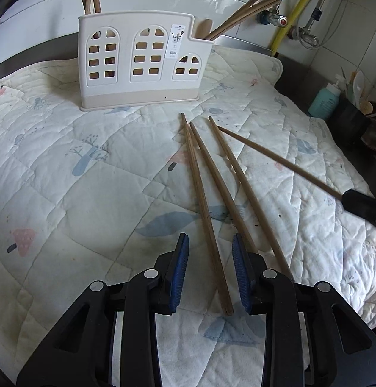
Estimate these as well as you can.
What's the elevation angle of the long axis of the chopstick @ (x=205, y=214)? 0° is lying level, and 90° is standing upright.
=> 1°
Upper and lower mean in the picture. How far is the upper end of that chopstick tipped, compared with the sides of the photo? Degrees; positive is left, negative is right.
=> 13
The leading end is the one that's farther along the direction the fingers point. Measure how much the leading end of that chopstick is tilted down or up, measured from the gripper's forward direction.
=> Up by 42°
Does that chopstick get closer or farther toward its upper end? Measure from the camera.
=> Farther
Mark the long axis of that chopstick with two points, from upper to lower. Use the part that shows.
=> (x=183, y=112) and (x=229, y=315)
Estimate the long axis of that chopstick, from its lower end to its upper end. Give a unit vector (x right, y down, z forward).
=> [-0.15, -0.83, 0.54]
